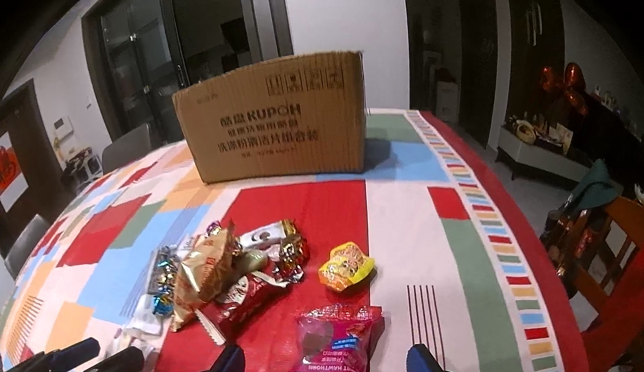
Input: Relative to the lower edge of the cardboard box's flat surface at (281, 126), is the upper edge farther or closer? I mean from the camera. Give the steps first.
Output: Normal (right, down, forward): x=-0.17, y=0.52, z=-0.84
Result: closer
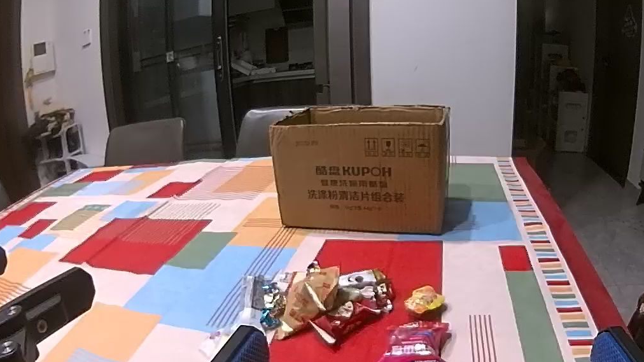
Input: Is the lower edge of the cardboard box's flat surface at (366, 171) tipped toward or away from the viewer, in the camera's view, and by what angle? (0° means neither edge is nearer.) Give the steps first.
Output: Normal (right, down, forward): x=-0.35, y=0.35, z=-0.87
Result: 20° away
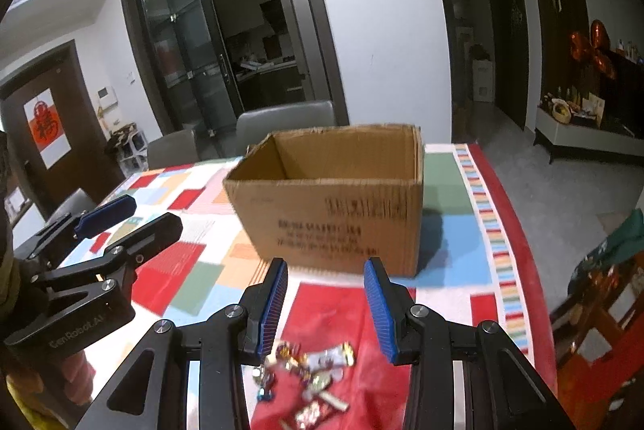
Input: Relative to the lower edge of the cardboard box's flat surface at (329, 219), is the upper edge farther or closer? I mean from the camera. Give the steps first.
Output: Normal (right, down, forward): x=-0.30, y=0.67, z=-0.68
Result: closer
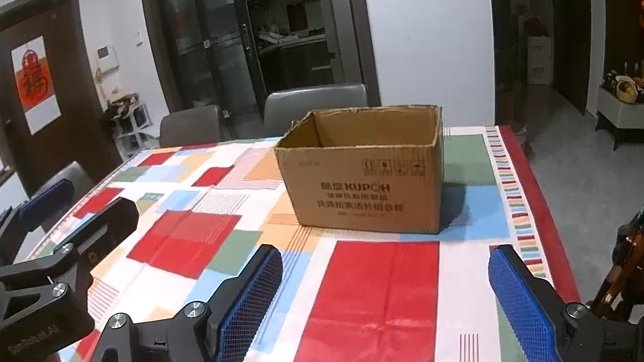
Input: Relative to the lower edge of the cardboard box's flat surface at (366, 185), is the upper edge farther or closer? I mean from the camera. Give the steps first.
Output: Normal (right, down, forward): x=-0.37, y=0.57, z=-0.73
Result: closer
